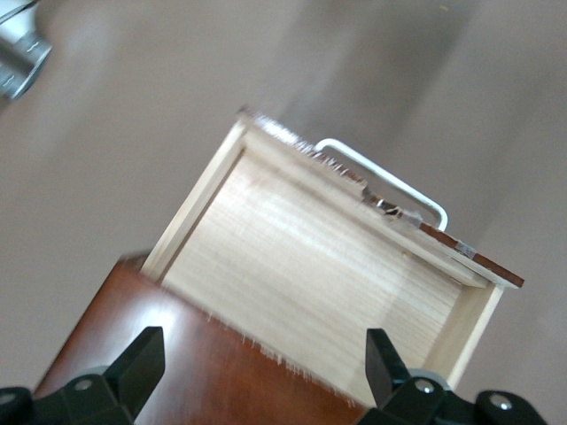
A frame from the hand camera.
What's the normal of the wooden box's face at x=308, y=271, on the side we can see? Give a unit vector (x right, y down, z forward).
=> (0.04, -0.07, -1.00)
